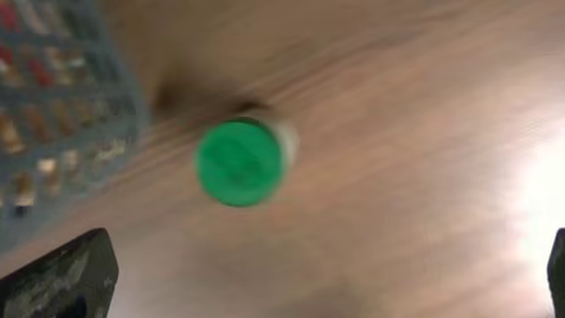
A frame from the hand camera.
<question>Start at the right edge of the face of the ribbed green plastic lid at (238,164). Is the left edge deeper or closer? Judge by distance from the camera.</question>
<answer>Deeper.</answer>
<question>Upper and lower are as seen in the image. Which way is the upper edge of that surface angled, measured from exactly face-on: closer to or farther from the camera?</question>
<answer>Closer.</answer>
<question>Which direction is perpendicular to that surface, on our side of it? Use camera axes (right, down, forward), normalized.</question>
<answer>x=-0.13, y=0.24, z=-0.96</answer>
